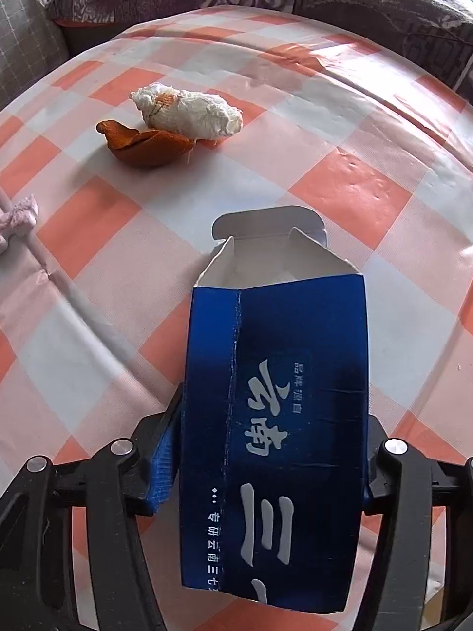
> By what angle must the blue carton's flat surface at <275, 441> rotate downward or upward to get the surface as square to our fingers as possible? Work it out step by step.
Normal (right, down, forward): x=-0.25, y=-0.31, z=-0.92
Fingers: x=0.08, y=-0.26, z=0.96
Result: turn it downward by 33°
